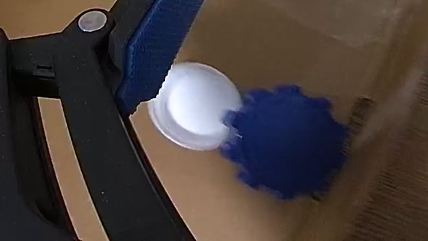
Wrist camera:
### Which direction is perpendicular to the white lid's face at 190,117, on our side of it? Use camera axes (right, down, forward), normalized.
(-0.09, -0.26, -0.96)

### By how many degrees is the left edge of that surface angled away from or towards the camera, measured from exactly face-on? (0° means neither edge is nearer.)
8 degrees away.

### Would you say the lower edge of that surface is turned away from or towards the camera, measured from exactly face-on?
Towards.

